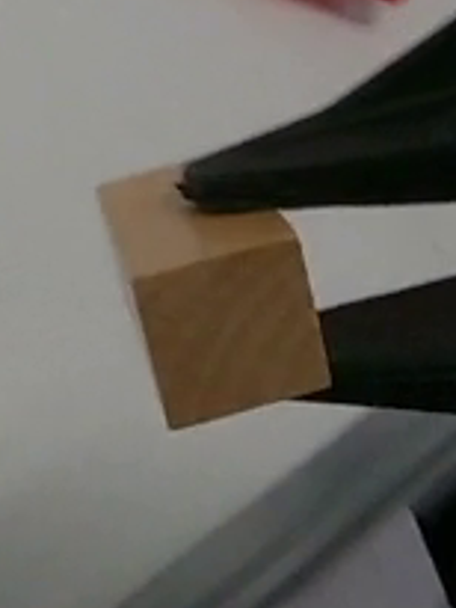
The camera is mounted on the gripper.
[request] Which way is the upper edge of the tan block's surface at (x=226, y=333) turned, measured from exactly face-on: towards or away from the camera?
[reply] towards the camera
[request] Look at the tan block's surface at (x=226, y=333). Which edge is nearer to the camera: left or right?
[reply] the left edge
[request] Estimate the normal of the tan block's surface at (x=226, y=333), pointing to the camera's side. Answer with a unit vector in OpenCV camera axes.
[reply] (0.19, 0.37, -0.91)
